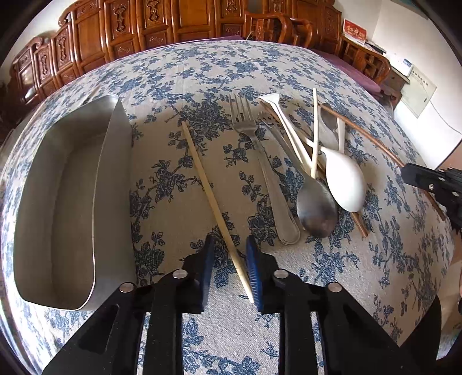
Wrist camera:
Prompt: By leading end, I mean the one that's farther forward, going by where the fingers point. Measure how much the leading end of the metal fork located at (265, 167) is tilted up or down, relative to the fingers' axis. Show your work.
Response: Ends: upper (232, 94); lower (292, 244)
Axis, lower to upper (right, down, forward): x=-0.22, y=-0.84, z=0.49
Fingers: x=-0.01, y=-0.22, z=0.98
Result: 47 degrees up

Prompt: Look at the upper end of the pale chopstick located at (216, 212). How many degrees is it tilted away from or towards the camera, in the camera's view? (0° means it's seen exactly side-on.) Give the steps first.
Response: Ends: upper (182, 121); lower (254, 302)
Axis, lower to upper (right, down, forward): x=-0.37, y=-0.80, z=0.47
Result: 31 degrees away

